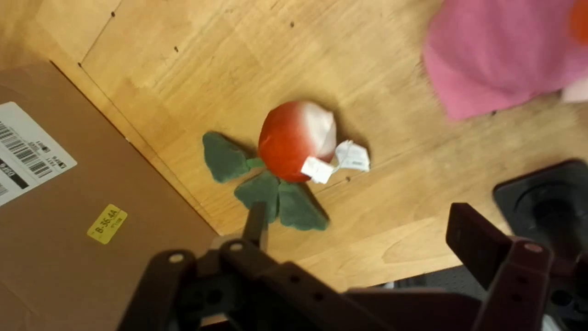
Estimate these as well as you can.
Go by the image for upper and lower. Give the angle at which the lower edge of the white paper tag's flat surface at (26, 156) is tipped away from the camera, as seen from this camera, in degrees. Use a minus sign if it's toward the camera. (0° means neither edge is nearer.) -32
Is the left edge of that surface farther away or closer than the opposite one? Closer.
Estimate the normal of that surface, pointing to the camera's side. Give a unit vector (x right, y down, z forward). (0.67, -0.50, -0.56)
